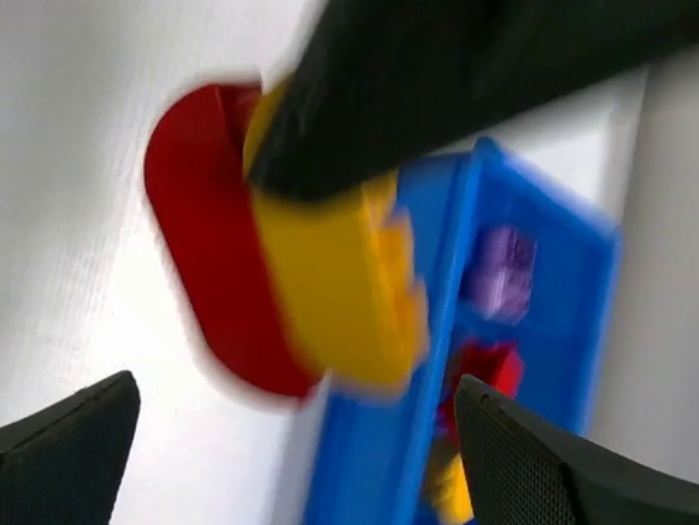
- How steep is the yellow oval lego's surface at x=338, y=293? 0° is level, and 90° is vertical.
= 45°
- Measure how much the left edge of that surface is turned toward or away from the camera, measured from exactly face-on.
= 1° away
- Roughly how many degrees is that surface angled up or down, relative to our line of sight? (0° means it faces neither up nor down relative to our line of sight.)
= 24° down
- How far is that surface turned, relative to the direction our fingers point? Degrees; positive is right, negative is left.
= -3
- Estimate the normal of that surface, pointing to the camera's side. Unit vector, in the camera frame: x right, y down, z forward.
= x=0.00, y=0.36, z=-0.93
